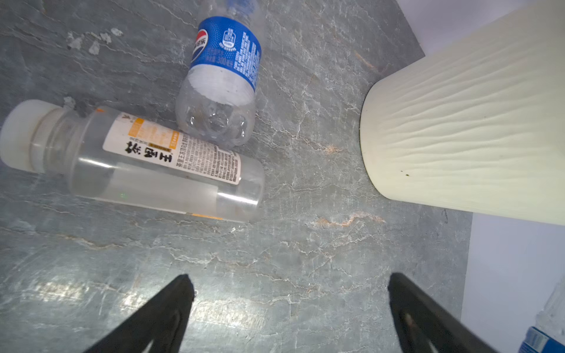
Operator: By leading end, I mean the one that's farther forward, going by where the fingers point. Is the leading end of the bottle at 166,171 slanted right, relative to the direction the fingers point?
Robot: yes
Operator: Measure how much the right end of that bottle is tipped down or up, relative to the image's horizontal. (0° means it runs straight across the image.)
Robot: down by 15 degrees
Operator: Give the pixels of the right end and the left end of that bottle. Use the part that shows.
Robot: 261,197 and 2,127
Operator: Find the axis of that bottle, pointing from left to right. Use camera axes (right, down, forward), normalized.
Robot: x=0.83, y=0.27, z=0.49
